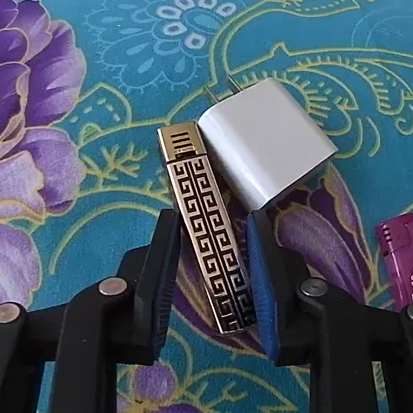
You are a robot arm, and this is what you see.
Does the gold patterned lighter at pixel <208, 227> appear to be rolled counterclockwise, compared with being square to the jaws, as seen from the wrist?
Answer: yes
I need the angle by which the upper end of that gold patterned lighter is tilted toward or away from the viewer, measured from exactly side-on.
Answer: 7° away from the viewer
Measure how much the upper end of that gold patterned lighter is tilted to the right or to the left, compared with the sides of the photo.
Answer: 18° to the left
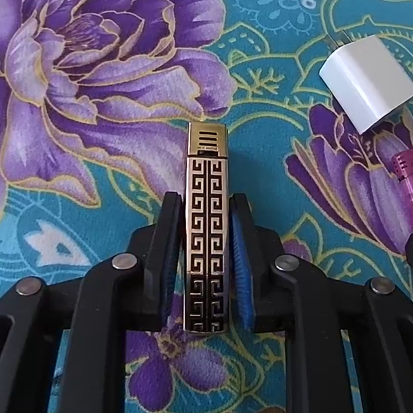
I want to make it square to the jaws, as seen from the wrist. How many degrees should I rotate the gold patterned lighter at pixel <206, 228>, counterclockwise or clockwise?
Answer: 0°
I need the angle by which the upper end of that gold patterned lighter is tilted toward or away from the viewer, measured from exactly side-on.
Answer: 4° away from the viewer
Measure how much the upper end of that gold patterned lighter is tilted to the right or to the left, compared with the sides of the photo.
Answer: 0°
